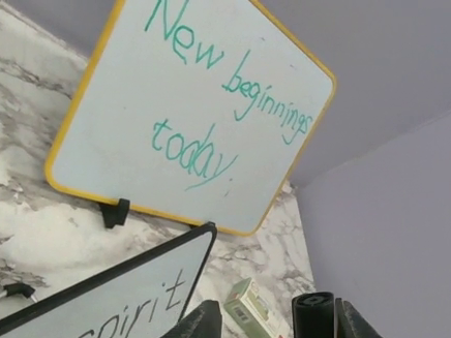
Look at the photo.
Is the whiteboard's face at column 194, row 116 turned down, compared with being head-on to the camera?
yes
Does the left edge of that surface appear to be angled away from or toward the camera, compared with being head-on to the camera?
toward
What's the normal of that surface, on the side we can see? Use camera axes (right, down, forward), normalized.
[0.59, 0.40, -0.70]
